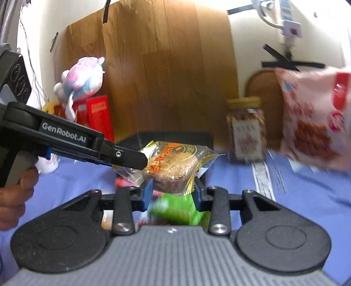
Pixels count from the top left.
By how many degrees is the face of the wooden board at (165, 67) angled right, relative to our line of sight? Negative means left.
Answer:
-21
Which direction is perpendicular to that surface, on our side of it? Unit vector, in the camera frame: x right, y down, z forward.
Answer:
[-0.30, 0.39, -0.87]
